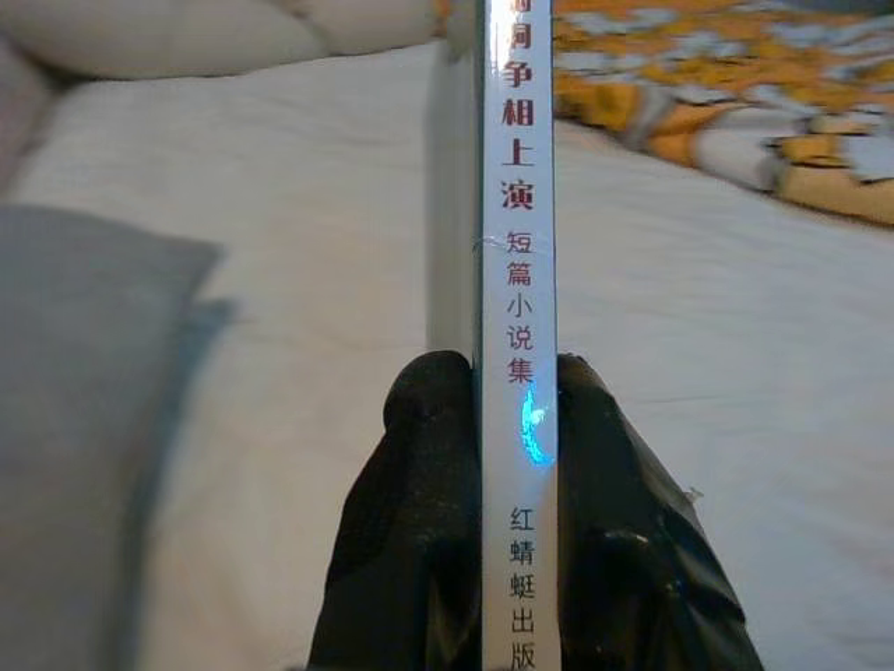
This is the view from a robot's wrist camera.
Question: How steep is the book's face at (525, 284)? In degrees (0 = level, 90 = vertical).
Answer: 38°

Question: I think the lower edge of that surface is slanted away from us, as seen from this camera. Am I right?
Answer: No

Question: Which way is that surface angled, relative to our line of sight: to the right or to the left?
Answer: To the right

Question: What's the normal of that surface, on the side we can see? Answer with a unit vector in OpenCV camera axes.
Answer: [0.07, -0.22, -0.97]

